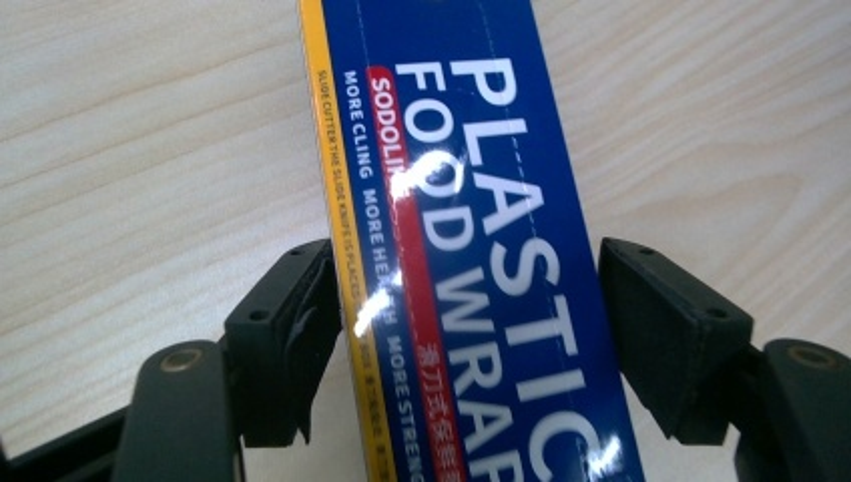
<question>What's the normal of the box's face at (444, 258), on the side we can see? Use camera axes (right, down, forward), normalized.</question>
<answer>(0.11, -0.16, -0.98)</answer>
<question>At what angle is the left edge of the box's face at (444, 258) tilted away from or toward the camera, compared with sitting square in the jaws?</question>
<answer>Toward the camera by 6 deg.</answer>
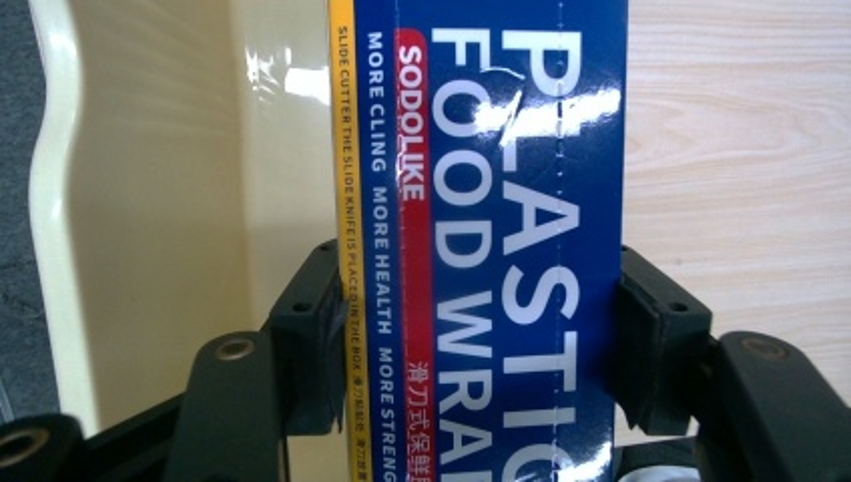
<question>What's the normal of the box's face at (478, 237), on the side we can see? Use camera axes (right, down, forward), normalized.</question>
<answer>(0.05, 0.09, -0.99)</answer>
